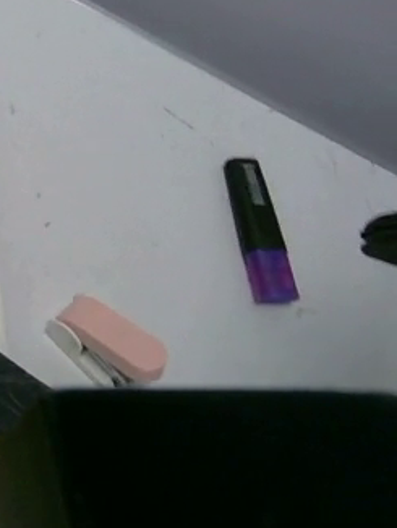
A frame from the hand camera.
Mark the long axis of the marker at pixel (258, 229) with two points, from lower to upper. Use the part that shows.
(278, 304) and (238, 157)
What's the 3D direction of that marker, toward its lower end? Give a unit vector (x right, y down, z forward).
[0.17, 0.92, -0.35]
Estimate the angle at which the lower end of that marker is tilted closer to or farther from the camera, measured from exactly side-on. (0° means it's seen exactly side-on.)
closer by 23 degrees
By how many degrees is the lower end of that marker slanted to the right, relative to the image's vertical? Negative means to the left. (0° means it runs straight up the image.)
15
